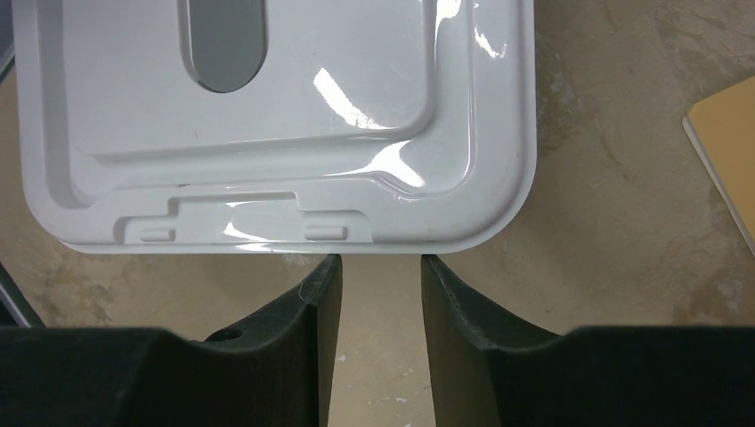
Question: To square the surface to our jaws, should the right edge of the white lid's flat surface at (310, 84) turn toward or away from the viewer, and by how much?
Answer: turn it away from the viewer by 13 degrees

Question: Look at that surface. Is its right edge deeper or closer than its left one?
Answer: closer

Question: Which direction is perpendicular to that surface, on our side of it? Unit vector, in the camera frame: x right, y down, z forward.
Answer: x=-0.25, y=0.07, z=-0.97

